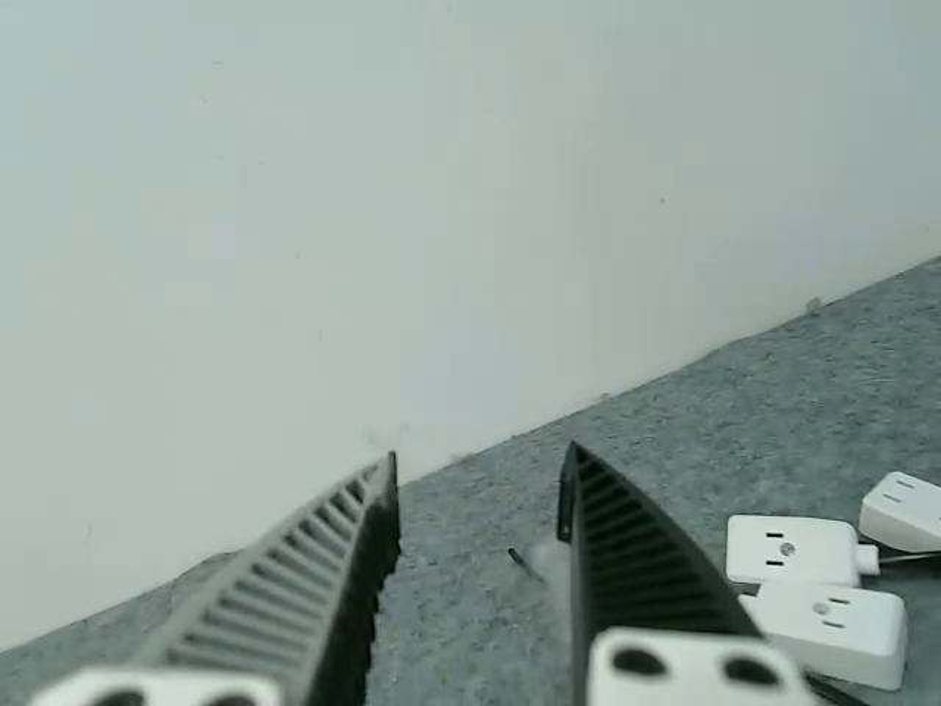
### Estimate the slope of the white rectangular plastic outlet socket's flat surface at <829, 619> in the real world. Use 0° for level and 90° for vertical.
8°

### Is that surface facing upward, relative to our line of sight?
Yes

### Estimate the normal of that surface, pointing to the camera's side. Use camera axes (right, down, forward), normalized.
[-0.40, -0.83, -0.40]

